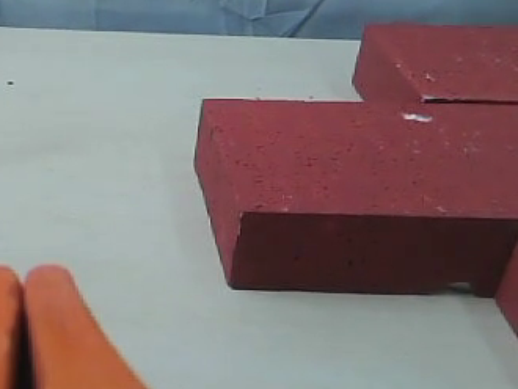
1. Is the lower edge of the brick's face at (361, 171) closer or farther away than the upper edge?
Closer.
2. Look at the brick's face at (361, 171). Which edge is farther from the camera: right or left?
The right edge.
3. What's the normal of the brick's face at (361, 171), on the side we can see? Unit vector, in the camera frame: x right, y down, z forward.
(0.16, -0.82, -0.55)
